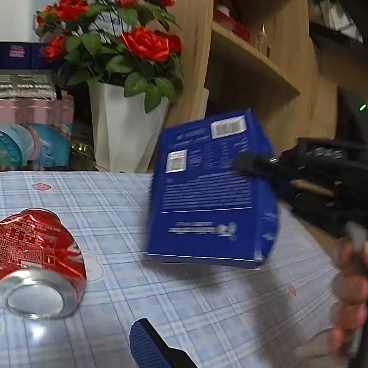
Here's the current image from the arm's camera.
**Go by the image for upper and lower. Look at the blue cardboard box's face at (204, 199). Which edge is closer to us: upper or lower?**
The lower edge

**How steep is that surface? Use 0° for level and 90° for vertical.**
60 degrees

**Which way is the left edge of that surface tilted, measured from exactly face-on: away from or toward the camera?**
Away from the camera

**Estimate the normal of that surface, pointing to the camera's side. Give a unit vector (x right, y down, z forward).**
x=-0.45, y=-0.46, z=-0.76

